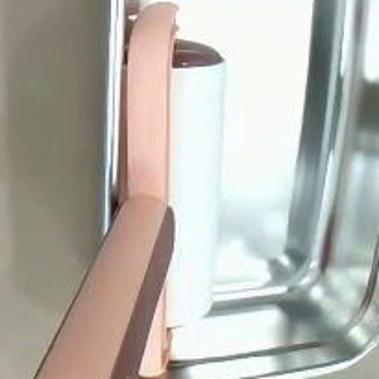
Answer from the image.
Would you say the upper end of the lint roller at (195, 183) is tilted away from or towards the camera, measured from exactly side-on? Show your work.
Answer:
Ends: upper (199, 40); lower (189, 327)
Axis, lower to upper (right, down, forward): x=0.03, y=-0.93, z=-0.36
Result: towards
